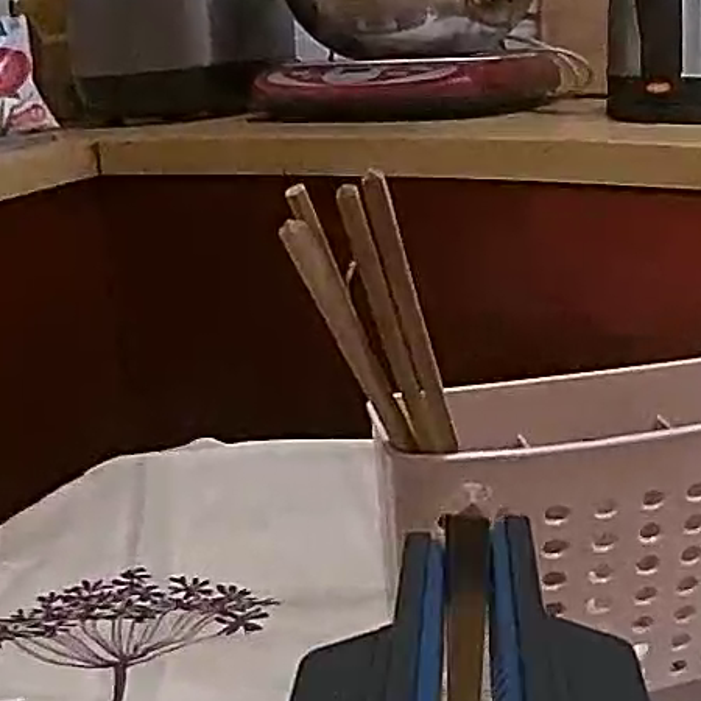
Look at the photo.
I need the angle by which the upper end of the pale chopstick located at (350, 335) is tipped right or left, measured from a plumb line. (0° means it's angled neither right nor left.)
20 degrees left
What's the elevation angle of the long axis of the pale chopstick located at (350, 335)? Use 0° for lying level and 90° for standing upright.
64 degrees
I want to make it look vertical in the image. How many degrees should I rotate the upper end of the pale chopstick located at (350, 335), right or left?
Turn it 27 degrees right
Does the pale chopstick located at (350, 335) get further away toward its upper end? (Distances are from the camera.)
No
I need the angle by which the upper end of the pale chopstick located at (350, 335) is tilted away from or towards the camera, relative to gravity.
18 degrees towards
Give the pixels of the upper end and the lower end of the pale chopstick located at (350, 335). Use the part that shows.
(291, 218) and (410, 452)
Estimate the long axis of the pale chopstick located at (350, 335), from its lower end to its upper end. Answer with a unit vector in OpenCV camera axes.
(-0.38, -0.73, -0.57)
